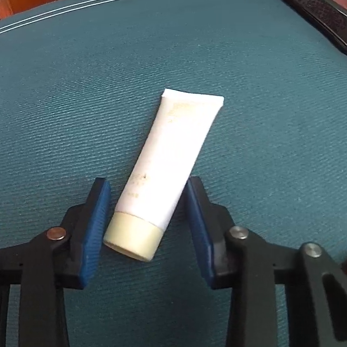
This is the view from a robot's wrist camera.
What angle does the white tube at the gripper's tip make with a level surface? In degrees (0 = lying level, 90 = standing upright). 3 degrees
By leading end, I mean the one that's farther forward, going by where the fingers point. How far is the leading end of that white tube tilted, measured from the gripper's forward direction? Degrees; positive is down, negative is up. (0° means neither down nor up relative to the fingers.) -34
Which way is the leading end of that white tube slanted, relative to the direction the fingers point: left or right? Right
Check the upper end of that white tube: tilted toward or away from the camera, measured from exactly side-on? Away from the camera
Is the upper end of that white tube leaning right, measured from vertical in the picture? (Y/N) Y
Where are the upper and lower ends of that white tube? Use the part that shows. 197,85 and 123,254
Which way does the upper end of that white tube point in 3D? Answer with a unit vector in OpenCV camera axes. x=0.33, y=-0.81, z=0.48
